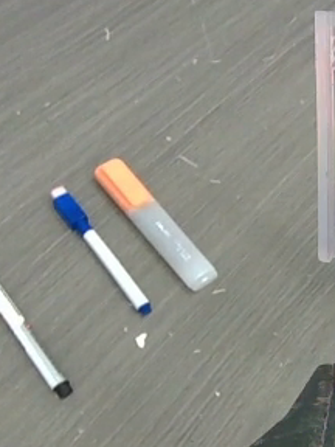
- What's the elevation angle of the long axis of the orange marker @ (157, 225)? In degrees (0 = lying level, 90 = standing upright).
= 3 degrees
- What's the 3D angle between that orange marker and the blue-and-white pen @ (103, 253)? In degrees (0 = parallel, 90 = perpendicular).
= 2 degrees
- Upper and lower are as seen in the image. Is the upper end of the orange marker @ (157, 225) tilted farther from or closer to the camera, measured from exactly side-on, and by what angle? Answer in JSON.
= {"direction": "farther", "degrees": 21}
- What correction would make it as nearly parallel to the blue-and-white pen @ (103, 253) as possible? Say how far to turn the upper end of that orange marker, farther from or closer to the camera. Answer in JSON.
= {"turn": "farther", "degrees": 1}
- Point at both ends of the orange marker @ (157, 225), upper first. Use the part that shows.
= (103, 163) and (207, 283)
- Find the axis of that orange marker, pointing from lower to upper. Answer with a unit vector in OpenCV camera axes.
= x=-0.60, y=-0.72, z=0.35
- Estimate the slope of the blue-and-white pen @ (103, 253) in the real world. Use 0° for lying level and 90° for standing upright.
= 2 degrees
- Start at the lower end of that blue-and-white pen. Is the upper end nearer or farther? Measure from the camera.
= Farther
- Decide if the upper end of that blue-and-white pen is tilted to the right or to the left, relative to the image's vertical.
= Left
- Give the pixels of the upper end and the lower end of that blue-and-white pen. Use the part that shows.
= (53, 189) and (149, 312)
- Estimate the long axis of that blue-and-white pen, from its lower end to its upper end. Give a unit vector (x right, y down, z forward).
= x=-0.56, y=-0.74, z=0.37
